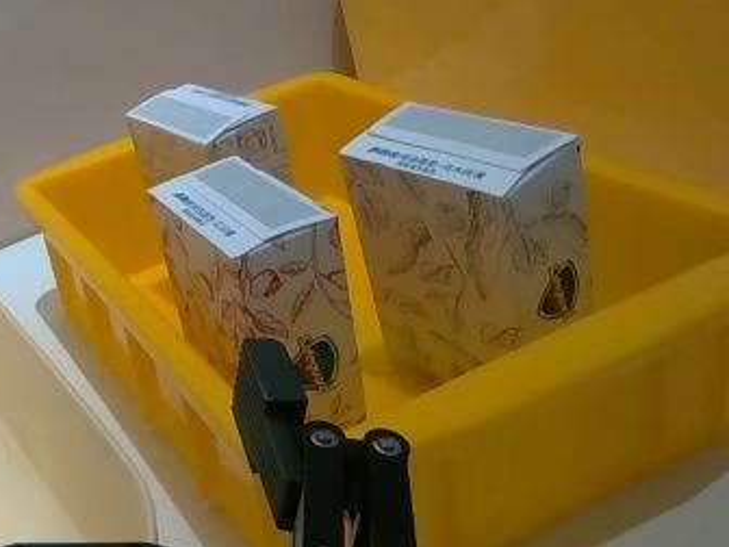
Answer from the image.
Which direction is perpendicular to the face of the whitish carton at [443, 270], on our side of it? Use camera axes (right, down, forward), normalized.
[-0.65, 0.55, -0.52]
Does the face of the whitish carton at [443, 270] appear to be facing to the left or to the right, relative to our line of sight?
to the left
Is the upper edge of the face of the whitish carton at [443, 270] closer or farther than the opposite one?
closer
